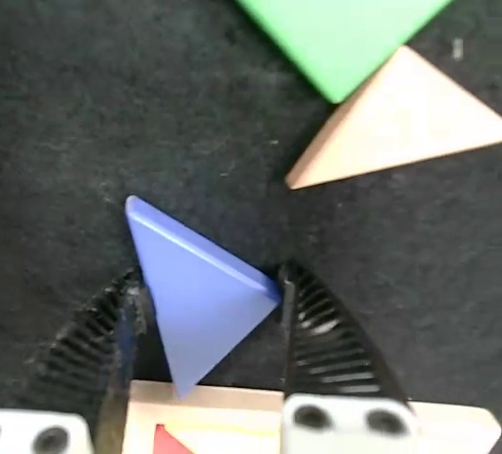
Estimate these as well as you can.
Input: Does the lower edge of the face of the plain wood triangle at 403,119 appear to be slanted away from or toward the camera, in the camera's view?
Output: away from the camera
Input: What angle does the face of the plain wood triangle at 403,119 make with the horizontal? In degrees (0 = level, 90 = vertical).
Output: 2 degrees
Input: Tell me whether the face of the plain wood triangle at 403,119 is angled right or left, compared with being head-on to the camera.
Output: right
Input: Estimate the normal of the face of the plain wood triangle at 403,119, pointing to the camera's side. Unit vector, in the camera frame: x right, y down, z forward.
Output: [0.13, 0.48, -0.87]
